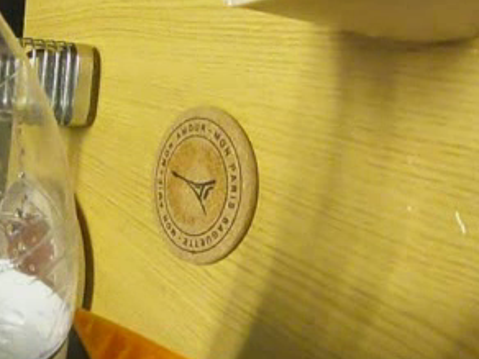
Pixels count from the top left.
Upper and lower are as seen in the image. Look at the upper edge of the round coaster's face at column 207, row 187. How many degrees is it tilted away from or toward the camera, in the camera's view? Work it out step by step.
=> Normal (right, down, forward): x=-0.76, y=-0.05, z=-0.65
Result: 5° away
